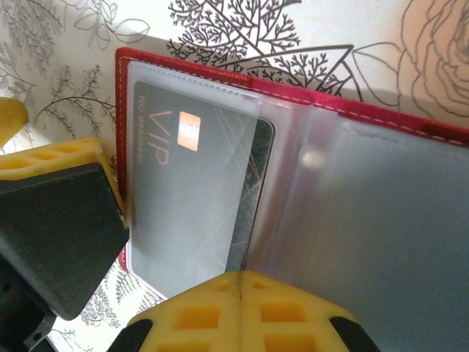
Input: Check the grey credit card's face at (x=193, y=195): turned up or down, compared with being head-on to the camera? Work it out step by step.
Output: Normal (right, down, forward): [-0.52, 0.26, -0.81]
Result: down
